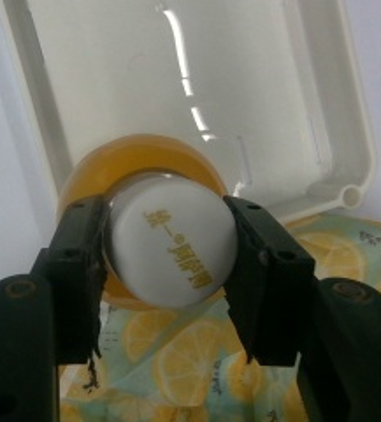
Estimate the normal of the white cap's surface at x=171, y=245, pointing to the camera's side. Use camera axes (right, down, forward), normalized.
x=0.23, y=-0.02, z=-0.97
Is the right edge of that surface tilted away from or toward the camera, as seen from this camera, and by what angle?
11 deg away from the camera
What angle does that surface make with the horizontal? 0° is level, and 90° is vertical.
6 deg
